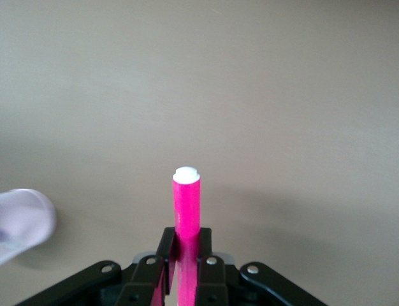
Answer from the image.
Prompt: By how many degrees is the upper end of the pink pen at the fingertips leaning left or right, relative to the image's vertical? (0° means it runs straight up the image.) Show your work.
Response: Ends: upper 186,166; lower 187,305
Result: 0°

